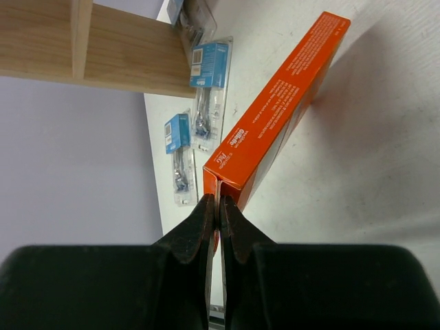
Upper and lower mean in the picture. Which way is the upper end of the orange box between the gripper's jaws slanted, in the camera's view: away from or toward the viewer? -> Away from the viewer
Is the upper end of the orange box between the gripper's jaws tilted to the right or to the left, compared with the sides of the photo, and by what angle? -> To the right by 34 degrees
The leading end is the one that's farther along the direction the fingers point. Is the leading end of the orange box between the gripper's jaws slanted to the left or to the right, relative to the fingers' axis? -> To the right
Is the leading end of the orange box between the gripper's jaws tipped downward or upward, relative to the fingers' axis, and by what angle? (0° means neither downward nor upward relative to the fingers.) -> Upward by 11 degrees
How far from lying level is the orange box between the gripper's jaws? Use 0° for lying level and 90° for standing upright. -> 43 degrees
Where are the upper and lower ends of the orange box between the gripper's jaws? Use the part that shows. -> (341, 15) and (216, 200)
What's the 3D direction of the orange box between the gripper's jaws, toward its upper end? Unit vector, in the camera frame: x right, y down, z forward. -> x=0.53, y=-0.74, z=0.42
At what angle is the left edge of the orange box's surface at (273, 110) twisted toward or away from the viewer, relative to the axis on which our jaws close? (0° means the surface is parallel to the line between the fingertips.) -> 0 degrees
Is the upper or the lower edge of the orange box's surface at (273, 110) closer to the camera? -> The lower edge
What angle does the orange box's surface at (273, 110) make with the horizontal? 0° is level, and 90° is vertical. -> 64 degrees
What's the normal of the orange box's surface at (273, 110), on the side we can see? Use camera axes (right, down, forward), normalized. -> x=0.02, y=-0.49, z=-0.87
